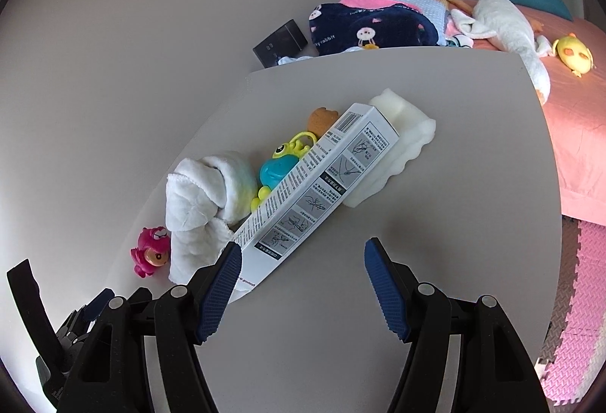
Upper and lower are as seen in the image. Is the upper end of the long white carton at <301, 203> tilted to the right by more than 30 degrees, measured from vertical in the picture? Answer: yes
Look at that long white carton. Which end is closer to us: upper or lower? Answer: upper
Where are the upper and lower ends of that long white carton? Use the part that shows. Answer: <377, 109> and <224, 295>
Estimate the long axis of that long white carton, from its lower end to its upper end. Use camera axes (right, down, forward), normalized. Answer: (0.62, -0.74, -0.25)
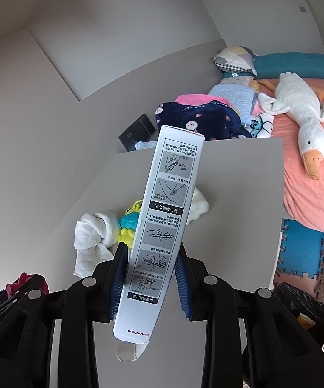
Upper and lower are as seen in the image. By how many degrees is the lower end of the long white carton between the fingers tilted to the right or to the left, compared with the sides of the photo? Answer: 15 degrees left
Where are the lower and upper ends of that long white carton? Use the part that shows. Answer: <127, 341> and <184, 129>
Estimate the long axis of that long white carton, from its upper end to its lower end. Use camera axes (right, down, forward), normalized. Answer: (-0.24, 0.97, 0.01)
